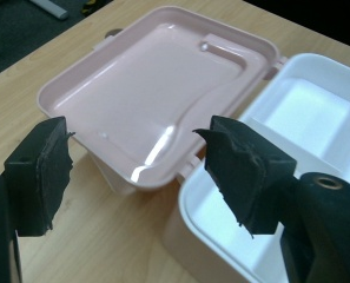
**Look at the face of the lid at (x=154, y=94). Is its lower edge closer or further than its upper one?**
Closer

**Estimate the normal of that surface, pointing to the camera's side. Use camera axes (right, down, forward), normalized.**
[0.09, -0.52, -0.85]

